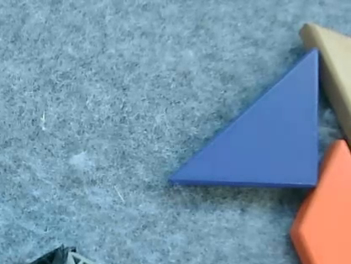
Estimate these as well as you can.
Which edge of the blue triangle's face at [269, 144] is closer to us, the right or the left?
Left.
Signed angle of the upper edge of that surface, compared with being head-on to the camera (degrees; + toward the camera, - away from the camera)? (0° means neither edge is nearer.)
-13
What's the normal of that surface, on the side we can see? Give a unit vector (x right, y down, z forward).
x=0.07, y=-0.26, z=-0.96
